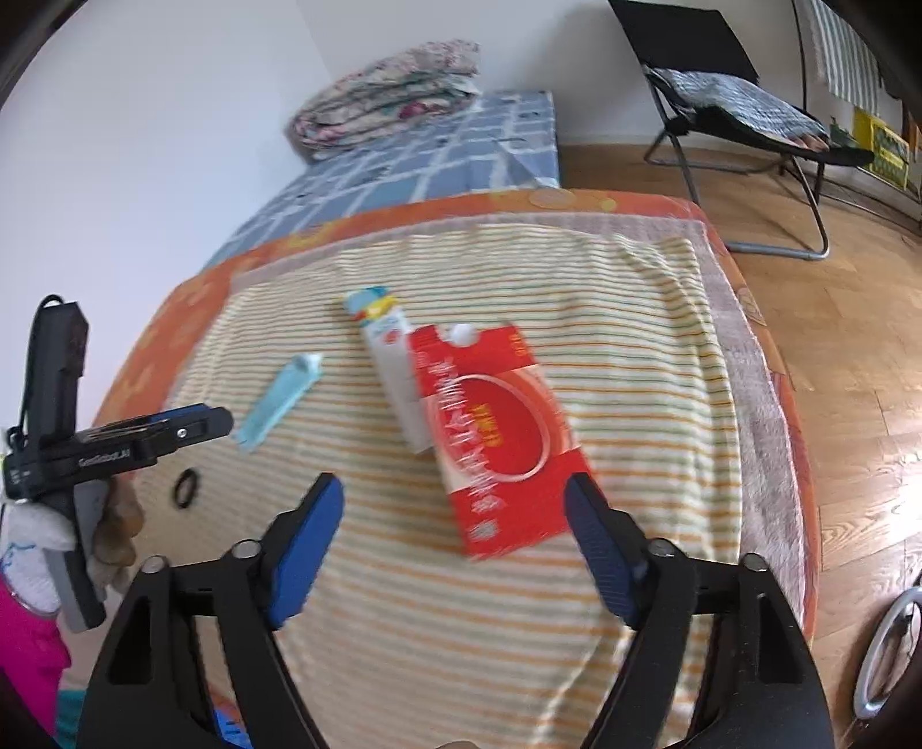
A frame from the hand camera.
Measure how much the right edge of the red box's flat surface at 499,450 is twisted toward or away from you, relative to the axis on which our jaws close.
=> toward by 8°
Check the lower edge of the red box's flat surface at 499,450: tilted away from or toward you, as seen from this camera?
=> toward
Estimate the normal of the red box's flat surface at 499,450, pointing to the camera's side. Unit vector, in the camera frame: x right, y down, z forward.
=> x=-0.12, y=-0.54, z=-0.83
